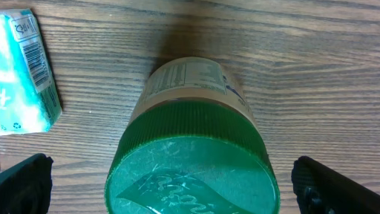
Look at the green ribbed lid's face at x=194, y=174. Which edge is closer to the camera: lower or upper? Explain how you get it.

Normal (right, down, forward): [-0.03, 0.33, -0.94]
Result: The upper edge.

